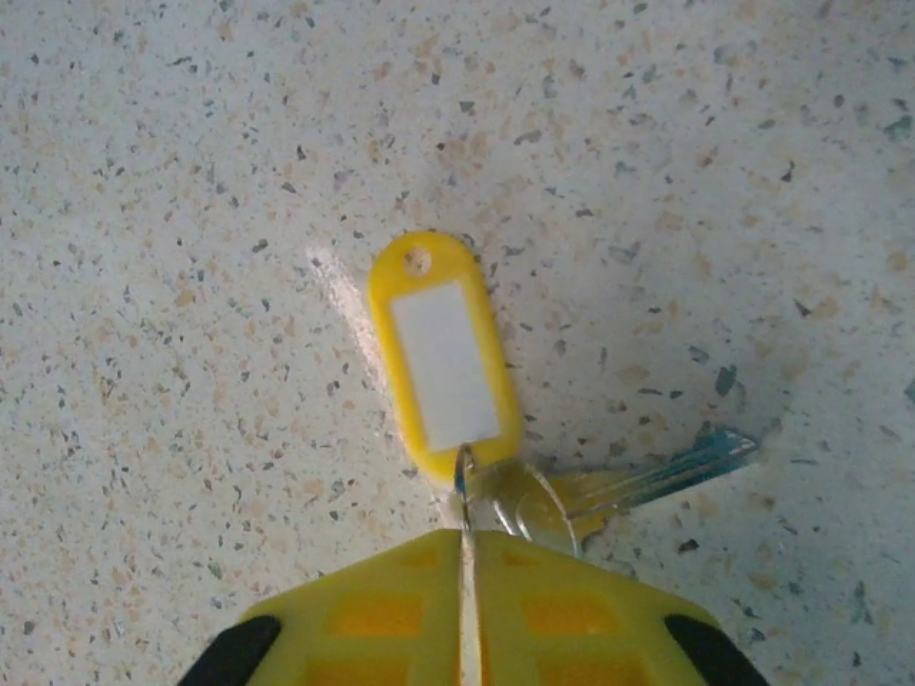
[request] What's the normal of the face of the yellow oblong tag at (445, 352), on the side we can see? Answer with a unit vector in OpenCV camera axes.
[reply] (-0.34, 0.05, -0.94)
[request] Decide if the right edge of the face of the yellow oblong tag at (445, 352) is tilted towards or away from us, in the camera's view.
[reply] Towards us
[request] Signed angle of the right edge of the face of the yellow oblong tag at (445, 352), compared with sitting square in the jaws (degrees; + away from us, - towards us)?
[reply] -19
